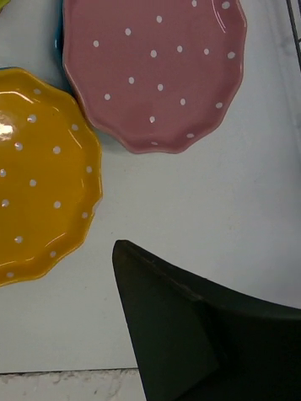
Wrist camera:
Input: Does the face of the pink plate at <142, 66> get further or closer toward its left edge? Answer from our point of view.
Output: Closer.
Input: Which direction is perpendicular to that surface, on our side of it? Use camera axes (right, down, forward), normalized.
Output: (0.62, 0.13, -0.78)
